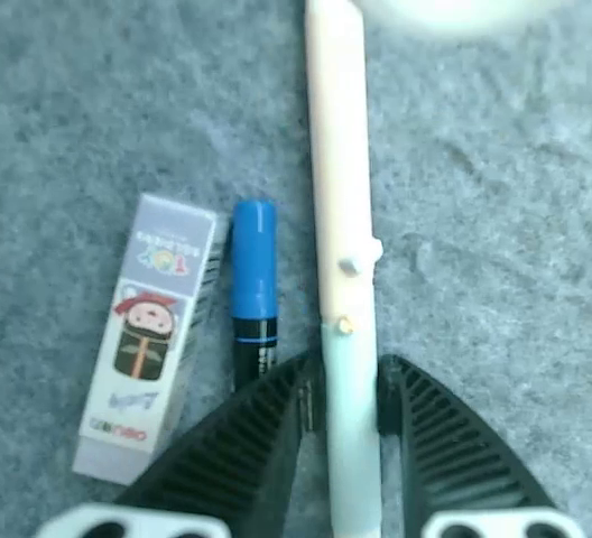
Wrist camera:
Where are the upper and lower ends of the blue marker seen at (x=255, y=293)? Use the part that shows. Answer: (x=255, y=199) and (x=254, y=390)
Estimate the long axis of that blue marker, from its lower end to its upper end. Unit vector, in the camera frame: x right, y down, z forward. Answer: (0.02, -0.99, -0.16)
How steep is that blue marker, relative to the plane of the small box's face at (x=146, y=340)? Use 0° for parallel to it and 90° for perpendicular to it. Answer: 4 degrees
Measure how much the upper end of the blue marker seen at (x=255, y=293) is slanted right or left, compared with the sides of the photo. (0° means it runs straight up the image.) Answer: 0 degrees
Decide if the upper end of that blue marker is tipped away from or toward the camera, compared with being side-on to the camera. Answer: Toward
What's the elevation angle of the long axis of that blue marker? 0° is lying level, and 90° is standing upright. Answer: 3 degrees
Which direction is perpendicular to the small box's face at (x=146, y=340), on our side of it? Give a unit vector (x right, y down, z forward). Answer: (-0.09, 0.09, -0.99)
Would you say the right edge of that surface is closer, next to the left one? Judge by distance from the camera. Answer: Yep
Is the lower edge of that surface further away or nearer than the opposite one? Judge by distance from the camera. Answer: Further away
